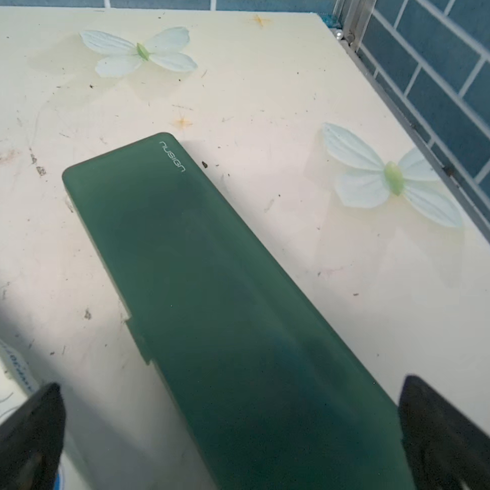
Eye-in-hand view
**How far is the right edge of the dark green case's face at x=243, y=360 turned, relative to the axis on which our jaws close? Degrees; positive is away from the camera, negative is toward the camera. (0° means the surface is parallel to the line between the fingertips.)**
7

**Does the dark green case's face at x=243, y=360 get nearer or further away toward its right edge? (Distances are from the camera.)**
Further away

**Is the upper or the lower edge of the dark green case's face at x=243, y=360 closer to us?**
Lower

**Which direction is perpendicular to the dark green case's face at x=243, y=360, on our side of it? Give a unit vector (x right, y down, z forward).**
[0.18, -0.54, -0.82]

